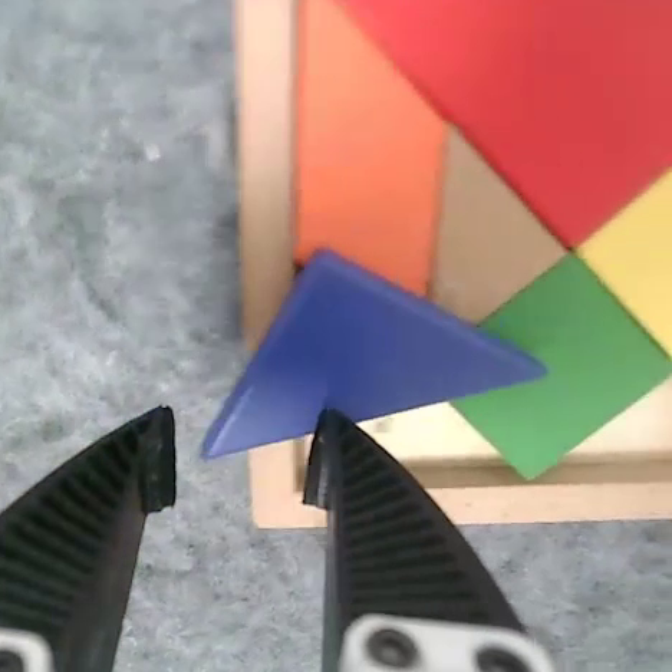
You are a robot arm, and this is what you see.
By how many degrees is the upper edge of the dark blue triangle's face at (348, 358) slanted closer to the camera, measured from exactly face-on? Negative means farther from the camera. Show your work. Normal (right, down, forward): x=0.12, y=0.40, z=-0.91
Result: 26
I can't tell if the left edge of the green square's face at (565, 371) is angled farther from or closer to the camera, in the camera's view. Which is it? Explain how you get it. Normal (right, down, forward): x=0.08, y=0.38, z=-0.92
Result: closer
